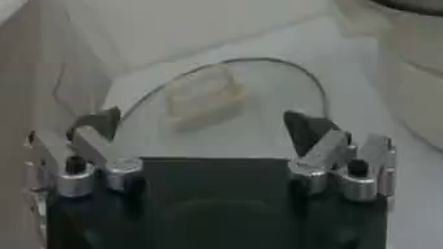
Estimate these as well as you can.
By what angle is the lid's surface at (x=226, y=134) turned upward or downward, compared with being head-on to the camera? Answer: up by 51°
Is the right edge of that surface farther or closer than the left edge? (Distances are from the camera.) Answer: closer
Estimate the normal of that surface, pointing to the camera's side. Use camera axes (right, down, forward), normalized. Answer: x=-0.31, y=-0.76, z=-0.57
